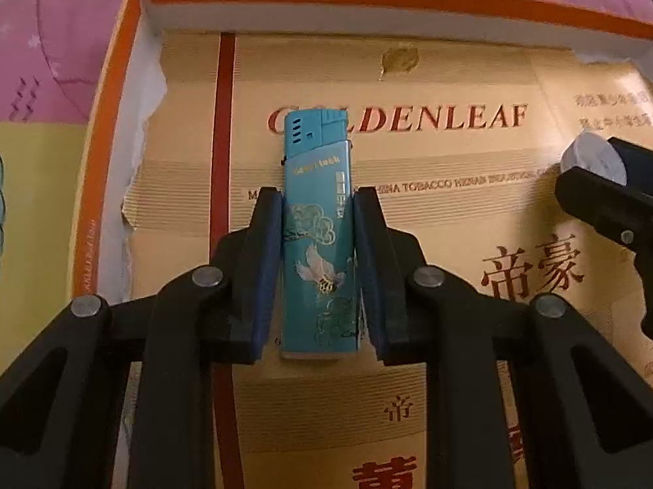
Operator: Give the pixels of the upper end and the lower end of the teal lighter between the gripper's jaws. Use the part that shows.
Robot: [317, 108] and [318, 358]
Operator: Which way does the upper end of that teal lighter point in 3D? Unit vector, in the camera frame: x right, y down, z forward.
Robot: (-0.01, -0.97, 0.23)
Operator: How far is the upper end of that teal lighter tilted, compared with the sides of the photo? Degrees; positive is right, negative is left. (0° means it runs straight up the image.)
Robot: 0
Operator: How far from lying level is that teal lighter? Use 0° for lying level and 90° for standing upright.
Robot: 2°
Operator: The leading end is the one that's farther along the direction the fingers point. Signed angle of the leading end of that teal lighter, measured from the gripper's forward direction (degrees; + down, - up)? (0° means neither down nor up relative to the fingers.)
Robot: -40
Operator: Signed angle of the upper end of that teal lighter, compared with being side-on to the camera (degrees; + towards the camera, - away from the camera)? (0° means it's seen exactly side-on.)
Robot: -17
